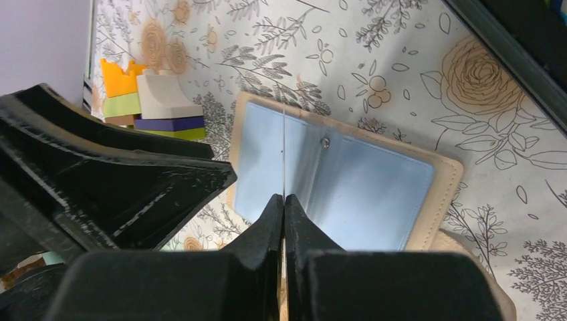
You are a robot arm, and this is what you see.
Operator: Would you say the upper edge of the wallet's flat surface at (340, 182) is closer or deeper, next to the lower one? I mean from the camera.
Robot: closer
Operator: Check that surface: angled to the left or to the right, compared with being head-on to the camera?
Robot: left
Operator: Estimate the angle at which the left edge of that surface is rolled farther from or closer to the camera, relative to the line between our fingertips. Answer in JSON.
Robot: {"direction": "farther", "degrees": 34}
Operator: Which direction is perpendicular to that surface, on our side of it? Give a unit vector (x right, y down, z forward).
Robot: [-0.58, 0.19, -0.79]
